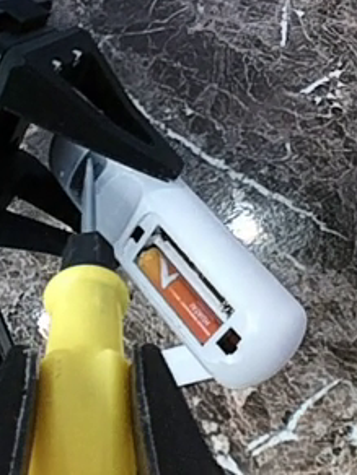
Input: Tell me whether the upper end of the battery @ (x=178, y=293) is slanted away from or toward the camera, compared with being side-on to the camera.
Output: Away.
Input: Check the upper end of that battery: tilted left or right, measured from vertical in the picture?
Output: Left.
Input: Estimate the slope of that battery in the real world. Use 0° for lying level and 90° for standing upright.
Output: 9°.
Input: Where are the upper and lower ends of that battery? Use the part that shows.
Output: (x=144, y=250) and (x=213, y=336)
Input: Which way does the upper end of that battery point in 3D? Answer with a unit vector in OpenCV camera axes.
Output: [-0.61, -0.72, 0.33]
